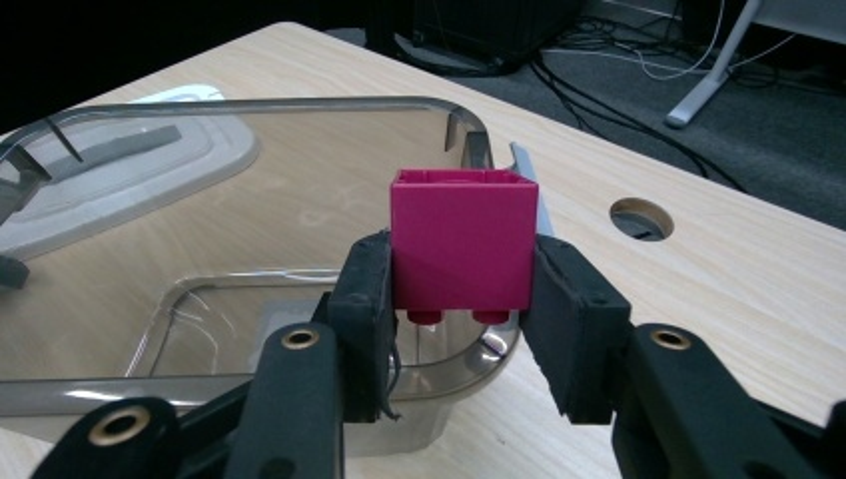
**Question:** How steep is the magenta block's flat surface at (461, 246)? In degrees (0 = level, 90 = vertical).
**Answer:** 54°.

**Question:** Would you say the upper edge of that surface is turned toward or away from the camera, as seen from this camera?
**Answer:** Toward.

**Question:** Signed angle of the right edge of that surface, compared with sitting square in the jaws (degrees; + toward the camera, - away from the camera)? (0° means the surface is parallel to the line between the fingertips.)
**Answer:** 0

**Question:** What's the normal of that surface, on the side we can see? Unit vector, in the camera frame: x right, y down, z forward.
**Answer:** [0.00, 0.21, -0.98]

